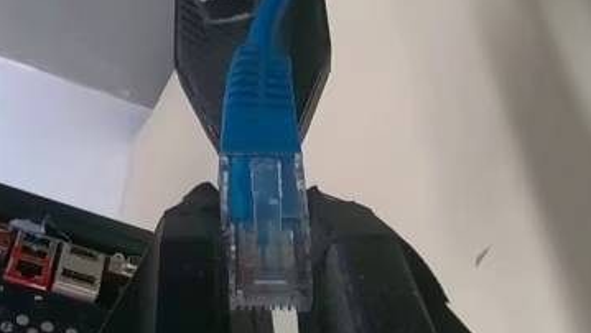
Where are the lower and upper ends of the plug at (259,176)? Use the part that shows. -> (266,311) and (252,43)
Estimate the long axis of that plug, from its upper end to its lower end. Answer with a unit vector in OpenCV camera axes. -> x=0.07, y=0.91, z=-0.41
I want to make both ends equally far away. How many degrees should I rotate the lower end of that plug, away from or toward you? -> Turn it 25 degrees away from me
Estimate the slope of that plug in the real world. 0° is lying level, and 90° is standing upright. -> 10 degrees
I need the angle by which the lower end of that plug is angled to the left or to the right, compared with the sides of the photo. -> 3 degrees right
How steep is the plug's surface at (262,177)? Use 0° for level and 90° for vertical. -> 71 degrees
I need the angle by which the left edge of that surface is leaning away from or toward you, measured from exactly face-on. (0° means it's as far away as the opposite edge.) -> 8 degrees toward
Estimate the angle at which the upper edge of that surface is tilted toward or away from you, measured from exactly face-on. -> 24 degrees away
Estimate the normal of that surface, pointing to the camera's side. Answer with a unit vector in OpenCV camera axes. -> x=0.17, y=-0.41, z=-0.90
